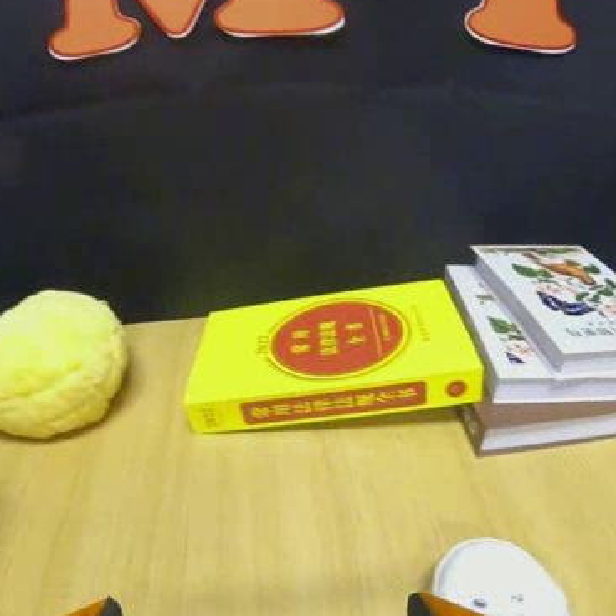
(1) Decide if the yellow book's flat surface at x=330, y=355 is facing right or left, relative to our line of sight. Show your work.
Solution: Normal (right, down, forward): [-0.18, -0.85, -0.49]
Result: Left
